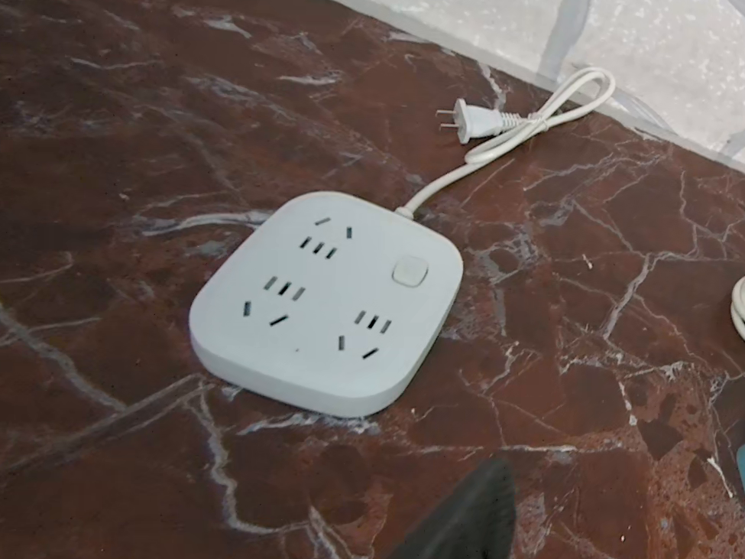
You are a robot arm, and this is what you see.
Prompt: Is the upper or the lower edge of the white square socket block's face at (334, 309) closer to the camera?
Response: The lower edge.

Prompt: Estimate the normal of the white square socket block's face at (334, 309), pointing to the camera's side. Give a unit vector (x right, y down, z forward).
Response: (0.04, -0.48, -0.87)

